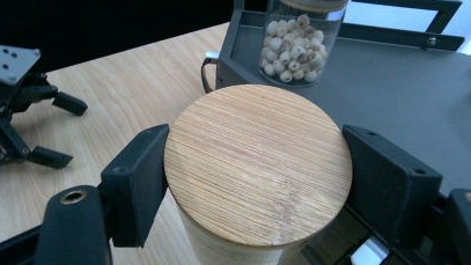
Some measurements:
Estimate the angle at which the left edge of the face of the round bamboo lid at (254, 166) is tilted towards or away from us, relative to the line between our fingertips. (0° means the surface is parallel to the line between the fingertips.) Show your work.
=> Normal (right, down, forward): x=0.05, y=-0.60, z=-0.80
Line between the fingertips: x=1.00, y=0.00, z=0.02
Result: towards us by 2°
